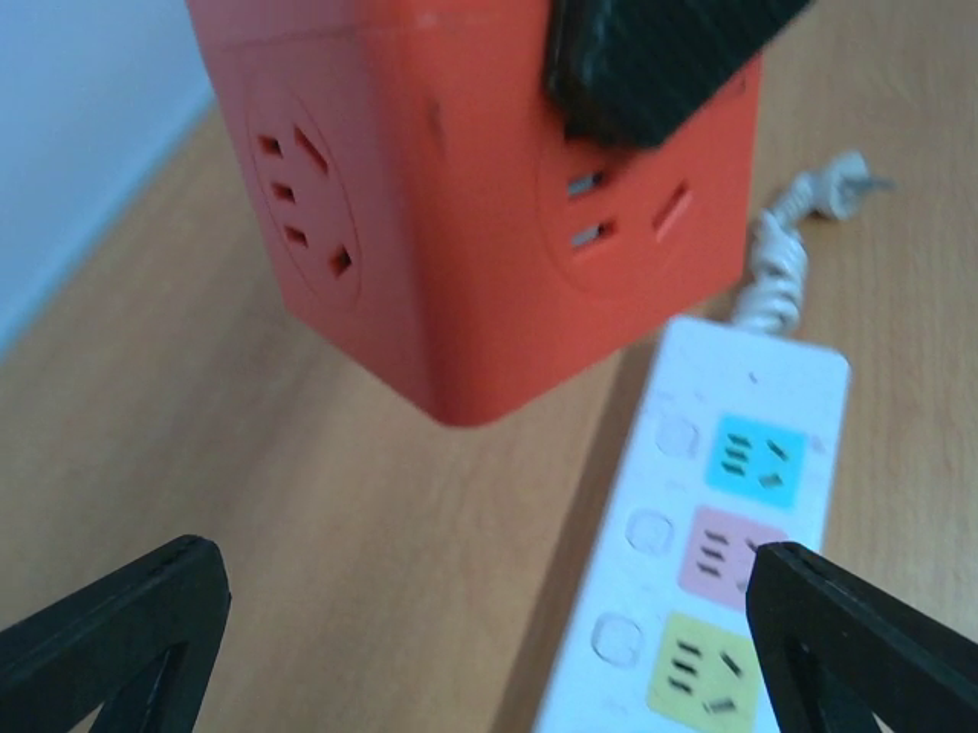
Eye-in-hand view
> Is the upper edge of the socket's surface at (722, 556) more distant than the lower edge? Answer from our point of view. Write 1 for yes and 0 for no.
1
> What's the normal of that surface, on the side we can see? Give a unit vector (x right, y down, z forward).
(-0.18, -0.50, -0.85)
